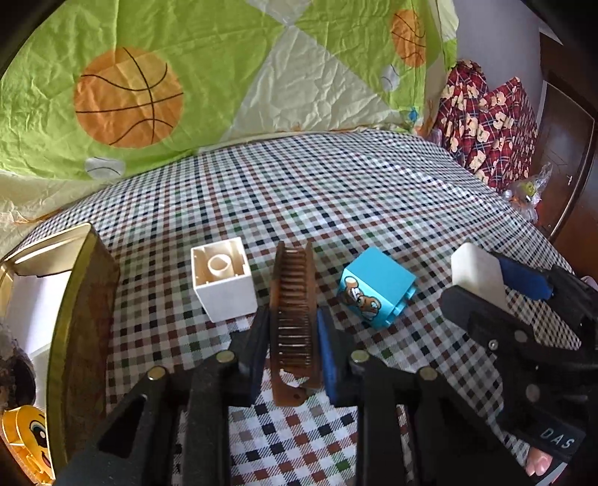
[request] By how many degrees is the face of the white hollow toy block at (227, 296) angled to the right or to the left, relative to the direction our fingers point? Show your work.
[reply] Normal (right, down, forward): [0.35, 0.66, -0.67]
Fingers: [-0.04, -0.21, 0.98]
Result: 22 degrees right
